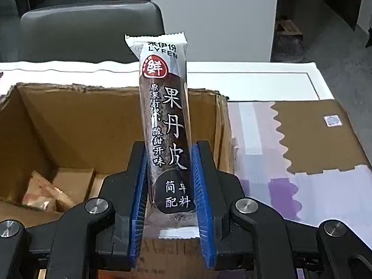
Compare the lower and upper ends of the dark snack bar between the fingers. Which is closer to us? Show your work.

Ends: upper 159,34; lower 172,213
Axis, lower to upper (right, down, forward): (-0.10, -0.92, 0.38)
Result: Lower

